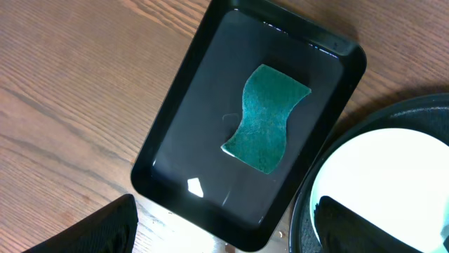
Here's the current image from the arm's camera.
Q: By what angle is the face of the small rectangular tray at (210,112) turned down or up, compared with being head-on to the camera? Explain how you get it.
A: Normal (right, down, forward): x=-0.11, y=0.07, z=-0.99
Result: down by 1°
